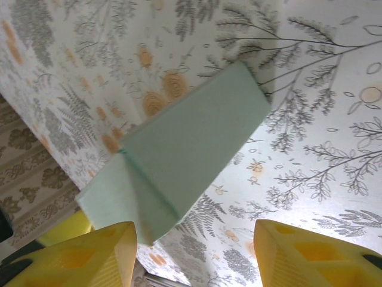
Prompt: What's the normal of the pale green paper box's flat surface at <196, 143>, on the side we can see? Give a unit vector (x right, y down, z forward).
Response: (0.53, -0.17, -0.83)

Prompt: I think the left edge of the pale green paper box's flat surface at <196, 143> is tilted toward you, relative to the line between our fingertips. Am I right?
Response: Yes

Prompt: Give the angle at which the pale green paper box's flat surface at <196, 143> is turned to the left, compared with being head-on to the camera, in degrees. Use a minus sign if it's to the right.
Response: -34

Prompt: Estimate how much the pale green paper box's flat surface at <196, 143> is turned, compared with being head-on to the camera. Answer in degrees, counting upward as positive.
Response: 12

